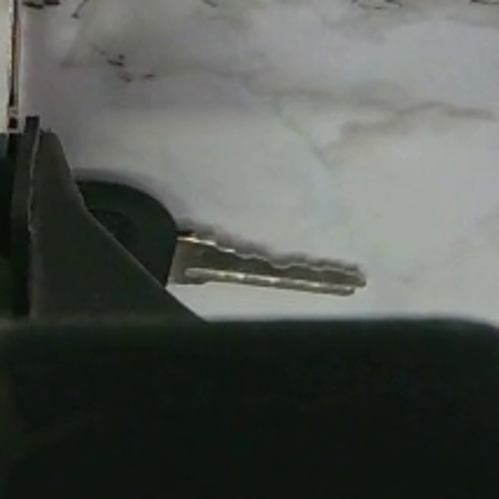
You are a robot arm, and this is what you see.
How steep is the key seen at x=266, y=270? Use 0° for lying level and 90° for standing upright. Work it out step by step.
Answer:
Ends: right x=365, y=283; left x=172, y=257
Axis, left to right (right, down, forward): [0.98, 0.11, 0.18]
Up: [0.05, 0.64, -0.77]
Result: 1 degree
